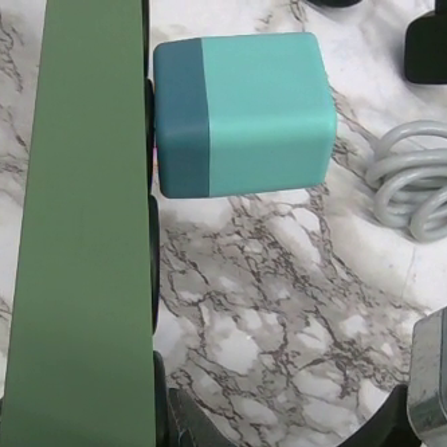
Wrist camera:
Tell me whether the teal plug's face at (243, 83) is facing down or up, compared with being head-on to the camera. up
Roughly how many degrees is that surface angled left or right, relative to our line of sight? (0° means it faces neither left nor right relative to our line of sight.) right by 8°
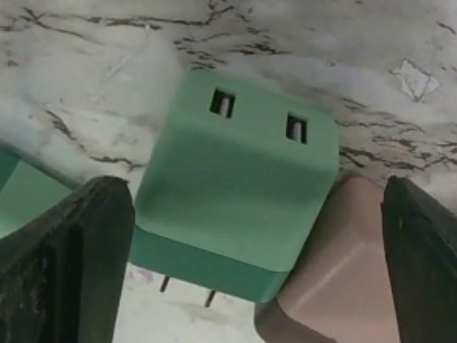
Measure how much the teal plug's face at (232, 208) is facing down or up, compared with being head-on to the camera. down by 29°
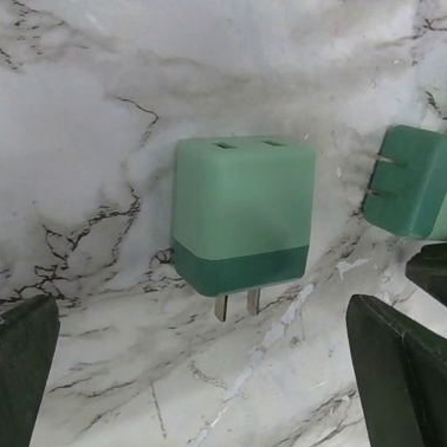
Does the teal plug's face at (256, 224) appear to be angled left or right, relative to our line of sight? right
